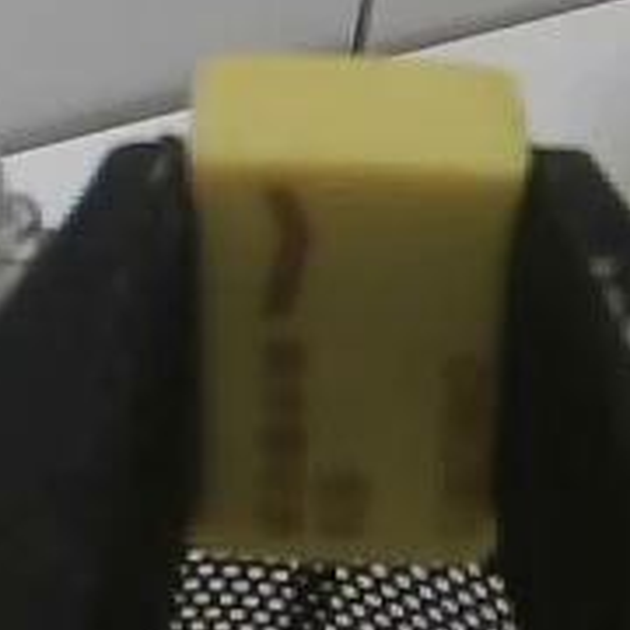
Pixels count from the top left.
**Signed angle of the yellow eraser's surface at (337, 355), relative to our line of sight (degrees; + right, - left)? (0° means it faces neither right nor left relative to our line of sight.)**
-1

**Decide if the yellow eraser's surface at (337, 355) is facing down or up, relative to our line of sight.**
down

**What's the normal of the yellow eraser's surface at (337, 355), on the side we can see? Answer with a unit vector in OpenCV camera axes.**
x=-0.03, y=0.60, z=-0.80

